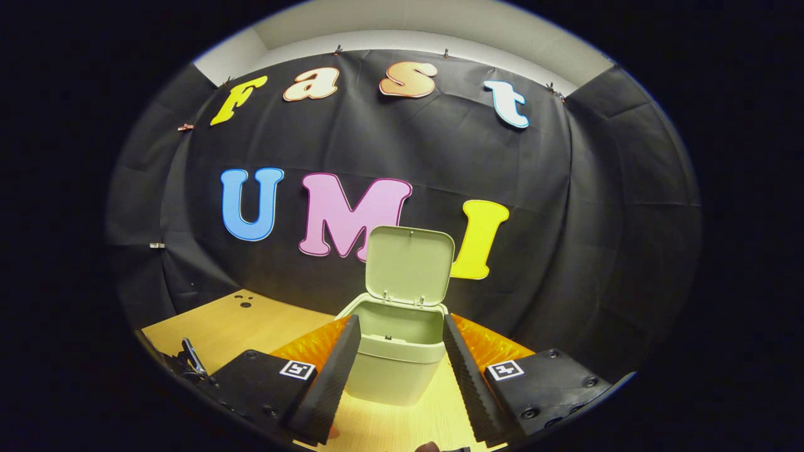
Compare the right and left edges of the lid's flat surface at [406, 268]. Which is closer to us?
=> right
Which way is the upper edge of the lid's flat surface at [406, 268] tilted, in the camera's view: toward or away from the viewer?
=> toward
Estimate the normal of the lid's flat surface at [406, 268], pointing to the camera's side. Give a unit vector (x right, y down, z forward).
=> x=-0.19, y=0.11, z=-0.98
